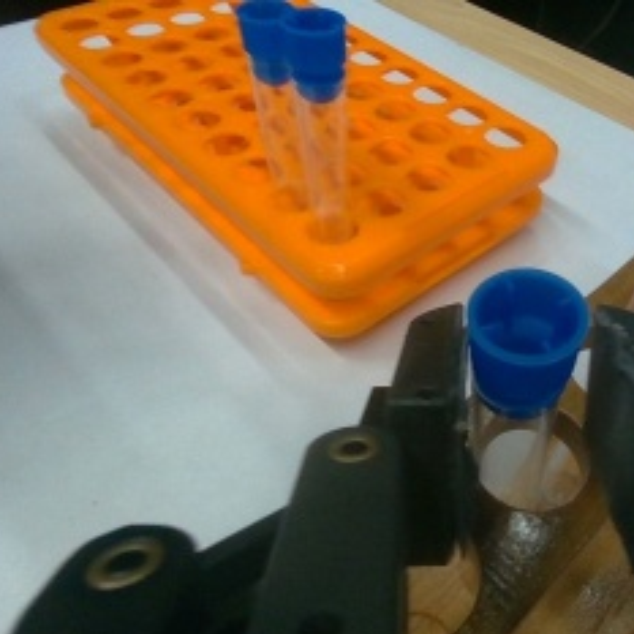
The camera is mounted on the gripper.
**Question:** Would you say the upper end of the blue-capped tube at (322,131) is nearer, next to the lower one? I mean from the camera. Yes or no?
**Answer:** Yes.

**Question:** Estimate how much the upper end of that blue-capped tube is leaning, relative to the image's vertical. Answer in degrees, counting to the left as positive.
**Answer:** 4

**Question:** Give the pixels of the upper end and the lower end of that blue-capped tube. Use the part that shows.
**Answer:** (314,9) and (330,241)

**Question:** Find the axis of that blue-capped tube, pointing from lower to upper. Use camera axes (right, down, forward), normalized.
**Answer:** x=-0.06, y=-0.59, z=-0.81

